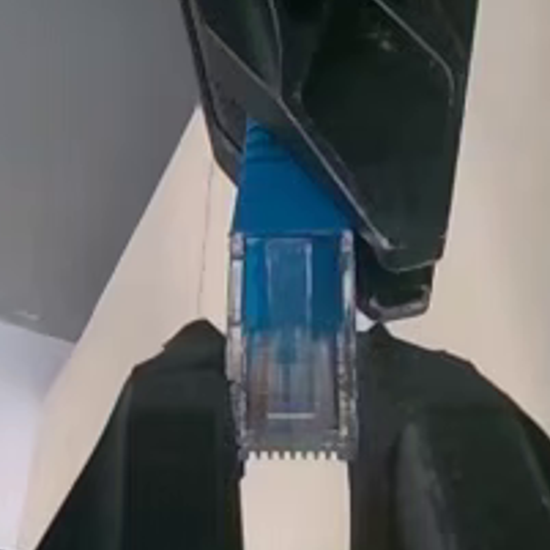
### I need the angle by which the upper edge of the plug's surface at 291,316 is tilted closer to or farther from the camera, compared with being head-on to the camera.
20 deg farther from the camera

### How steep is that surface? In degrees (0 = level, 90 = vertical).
72 deg

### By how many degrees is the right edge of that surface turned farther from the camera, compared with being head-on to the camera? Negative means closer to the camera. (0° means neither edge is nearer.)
7

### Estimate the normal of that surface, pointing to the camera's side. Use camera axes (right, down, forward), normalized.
[0.11, -0.38, -0.92]

